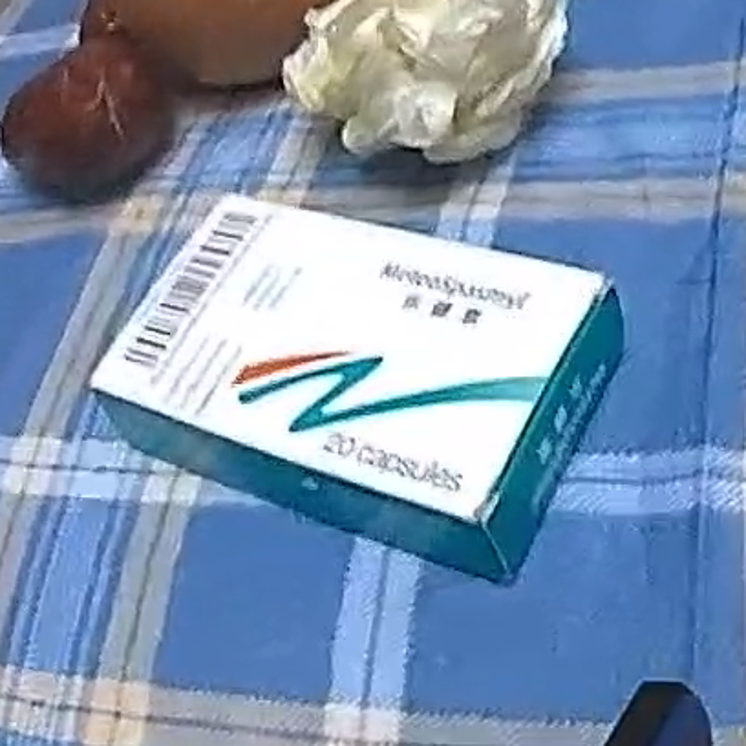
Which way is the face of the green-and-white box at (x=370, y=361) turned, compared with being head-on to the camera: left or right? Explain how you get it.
Normal (right, down, forward): [-0.33, -0.60, -0.73]
Result: left

